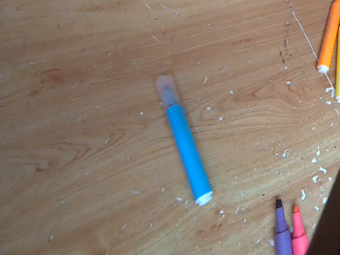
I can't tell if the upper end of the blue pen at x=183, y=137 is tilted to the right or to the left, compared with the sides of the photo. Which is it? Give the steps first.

Ends: upper x=162, y=75; lower x=206, y=203
Result: left

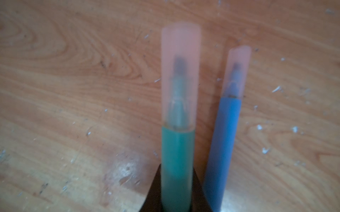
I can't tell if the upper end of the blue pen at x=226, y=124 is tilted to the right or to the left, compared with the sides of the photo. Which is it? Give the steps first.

Ends: upper x=242, y=45; lower x=210, y=209
Result: right

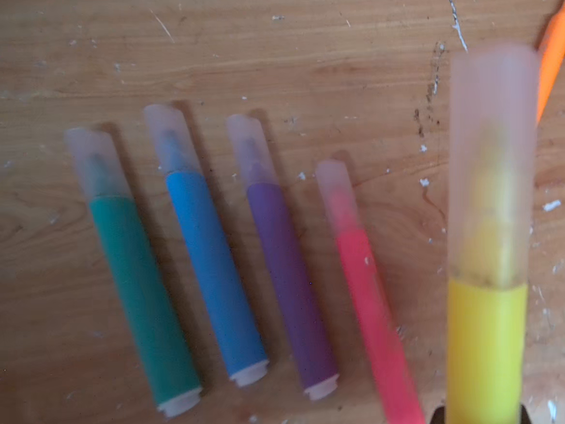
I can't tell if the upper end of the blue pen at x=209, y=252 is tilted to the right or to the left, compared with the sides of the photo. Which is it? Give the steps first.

Ends: upper x=159, y=104; lower x=253, y=382
Result: left

